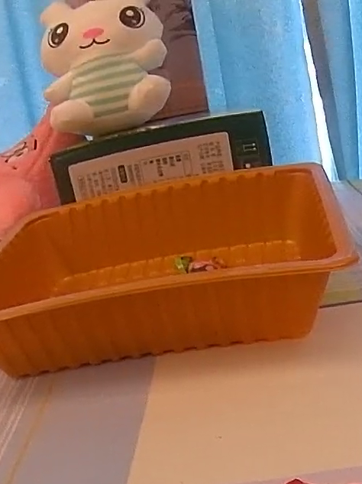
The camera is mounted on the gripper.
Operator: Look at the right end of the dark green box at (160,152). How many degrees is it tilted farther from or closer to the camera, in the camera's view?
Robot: 5° closer to the camera
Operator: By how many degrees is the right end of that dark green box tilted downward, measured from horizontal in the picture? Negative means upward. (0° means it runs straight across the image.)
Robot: -12
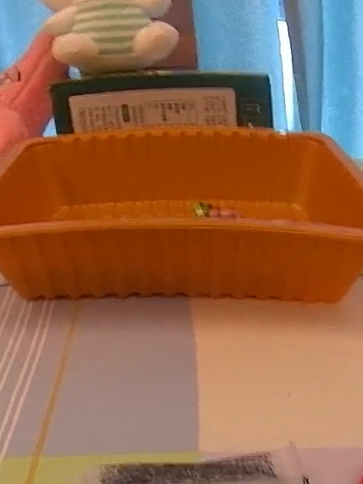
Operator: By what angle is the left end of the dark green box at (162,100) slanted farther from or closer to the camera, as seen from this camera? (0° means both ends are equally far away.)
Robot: 4° closer to the camera
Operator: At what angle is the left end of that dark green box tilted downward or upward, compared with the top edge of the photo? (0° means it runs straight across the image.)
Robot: 1° downward
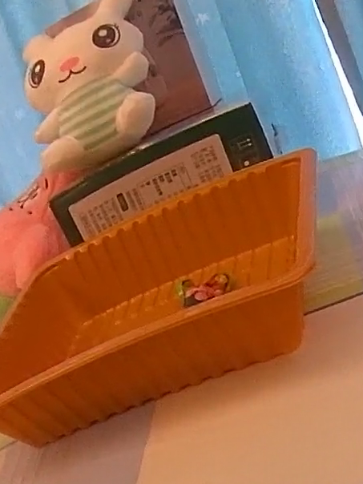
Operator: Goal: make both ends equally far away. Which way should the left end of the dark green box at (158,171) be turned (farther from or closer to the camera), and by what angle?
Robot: turn it 15° closer to the camera
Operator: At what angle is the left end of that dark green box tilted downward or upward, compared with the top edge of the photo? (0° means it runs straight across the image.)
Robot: 27° downward
